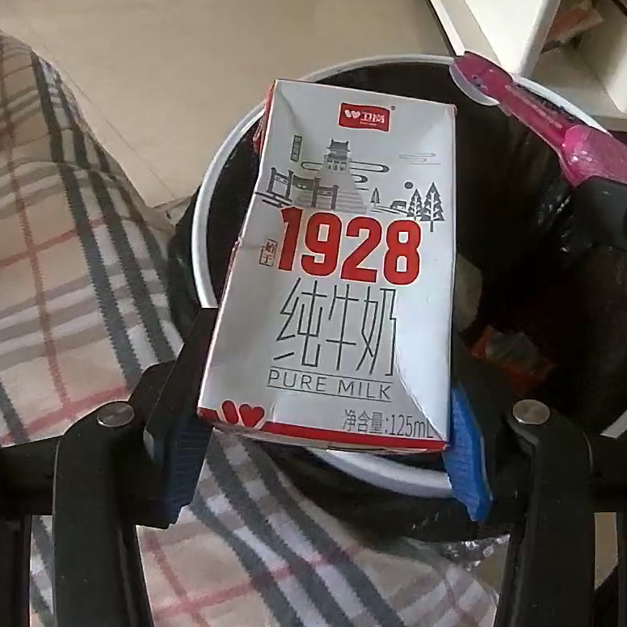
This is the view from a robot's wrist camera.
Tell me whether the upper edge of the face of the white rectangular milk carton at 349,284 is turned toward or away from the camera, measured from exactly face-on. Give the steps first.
Normal (right, down, forward): [0.01, -0.31, -0.95]
Result: Away.
